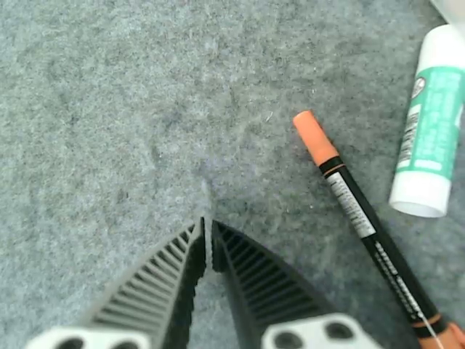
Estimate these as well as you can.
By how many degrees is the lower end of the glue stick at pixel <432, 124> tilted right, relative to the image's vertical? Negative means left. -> -9
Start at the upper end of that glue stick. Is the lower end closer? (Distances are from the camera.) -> yes
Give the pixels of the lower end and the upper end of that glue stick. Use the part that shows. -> <416, 215> and <447, 25>
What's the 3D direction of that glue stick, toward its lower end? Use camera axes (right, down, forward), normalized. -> [-0.26, 0.95, -0.17]
